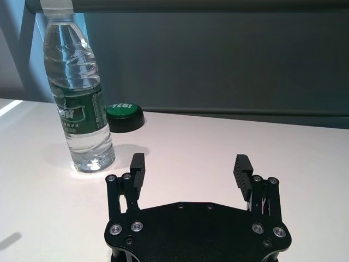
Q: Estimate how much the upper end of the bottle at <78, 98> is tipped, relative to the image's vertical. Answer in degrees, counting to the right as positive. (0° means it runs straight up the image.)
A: -14
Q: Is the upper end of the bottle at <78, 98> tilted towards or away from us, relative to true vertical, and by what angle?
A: 3° away.
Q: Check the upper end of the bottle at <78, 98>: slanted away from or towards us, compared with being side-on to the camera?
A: Towards.
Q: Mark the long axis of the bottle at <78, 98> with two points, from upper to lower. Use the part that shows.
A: <57, 13> and <96, 171>
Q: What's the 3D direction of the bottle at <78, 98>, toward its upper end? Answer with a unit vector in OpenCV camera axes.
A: x=-0.03, y=-0.89, z=-0.46
